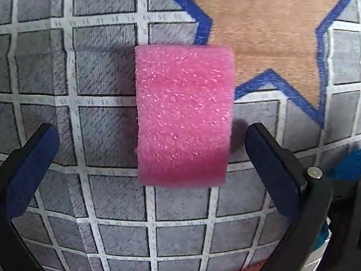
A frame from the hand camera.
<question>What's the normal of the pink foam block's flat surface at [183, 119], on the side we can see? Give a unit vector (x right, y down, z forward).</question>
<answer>[0.10, 0.35, -0.93]</answer>
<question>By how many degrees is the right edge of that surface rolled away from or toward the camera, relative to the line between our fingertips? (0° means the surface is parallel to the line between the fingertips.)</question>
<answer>Toward by 2°</answer>
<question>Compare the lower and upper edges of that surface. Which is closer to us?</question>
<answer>Upper</answer>
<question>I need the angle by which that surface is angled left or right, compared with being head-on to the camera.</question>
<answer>Right by 7°</answer>
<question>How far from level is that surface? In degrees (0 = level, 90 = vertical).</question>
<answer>1°</answer>
